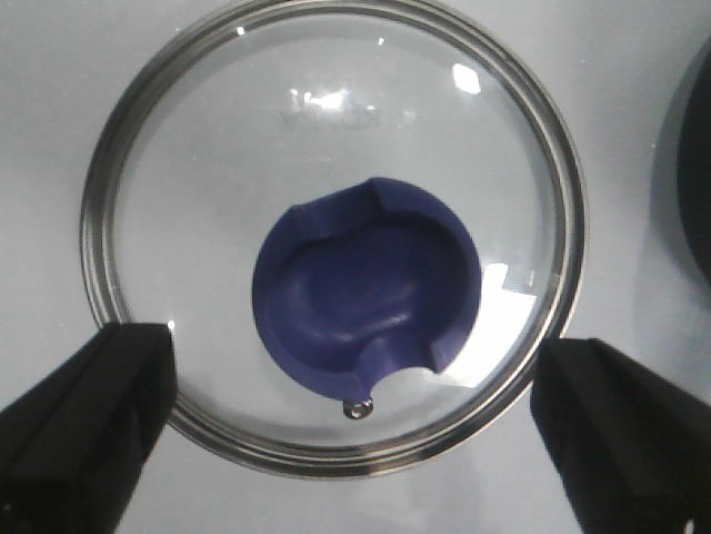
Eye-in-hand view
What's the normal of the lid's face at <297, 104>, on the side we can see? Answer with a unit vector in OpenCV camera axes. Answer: (0.12, 0.23, -0.97)
